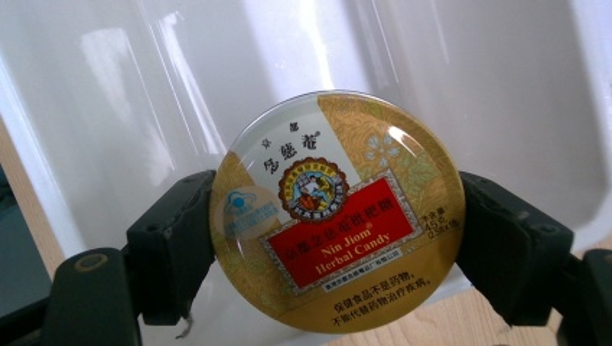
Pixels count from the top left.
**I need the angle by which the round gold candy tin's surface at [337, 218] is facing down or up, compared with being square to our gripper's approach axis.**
4 deg up

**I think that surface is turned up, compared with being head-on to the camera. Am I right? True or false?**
false

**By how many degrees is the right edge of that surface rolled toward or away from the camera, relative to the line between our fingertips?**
1 deg toward

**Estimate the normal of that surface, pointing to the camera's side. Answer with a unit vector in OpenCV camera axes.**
(-0.01, 0.22, -0.98)

